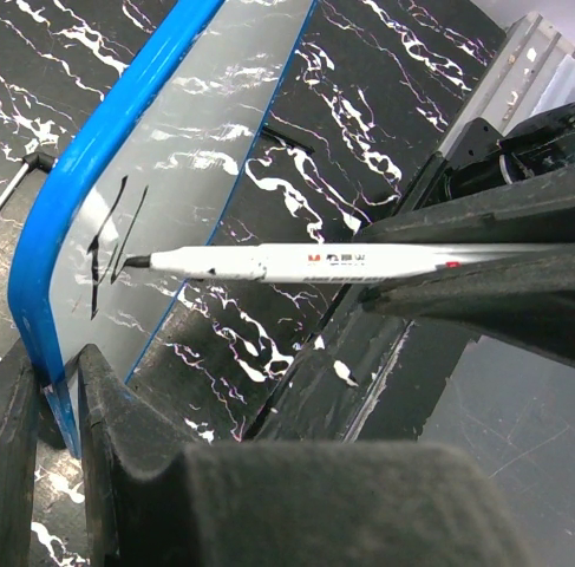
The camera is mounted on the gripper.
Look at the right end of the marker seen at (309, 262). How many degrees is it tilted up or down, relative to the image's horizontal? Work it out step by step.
Ends: right (564, 255); left (124, 267)
Result: 2° up
